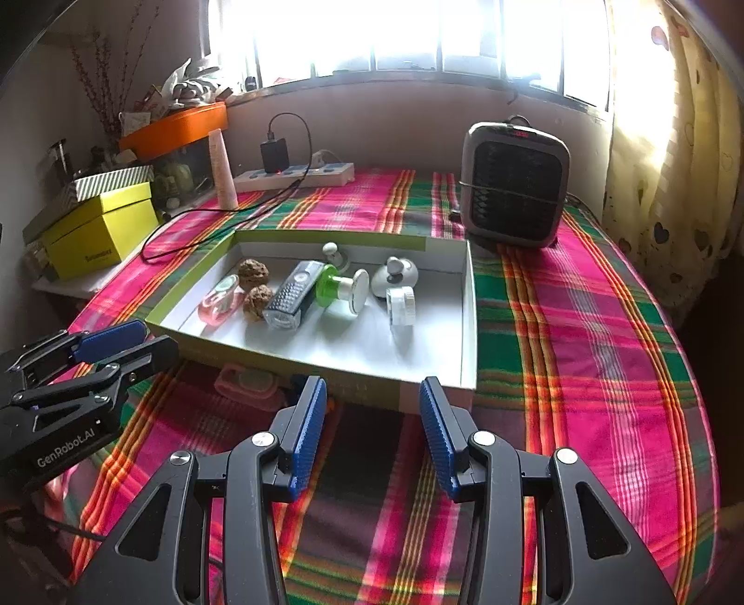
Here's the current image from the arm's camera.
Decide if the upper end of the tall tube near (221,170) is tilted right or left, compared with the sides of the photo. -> left
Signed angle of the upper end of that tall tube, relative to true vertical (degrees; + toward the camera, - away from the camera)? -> -2
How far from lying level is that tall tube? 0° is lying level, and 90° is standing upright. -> 86°
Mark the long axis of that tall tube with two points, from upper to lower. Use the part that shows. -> (214,130) and (229,211)
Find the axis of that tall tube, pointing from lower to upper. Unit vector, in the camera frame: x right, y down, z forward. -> (-0.02, -0.79, -0.61)
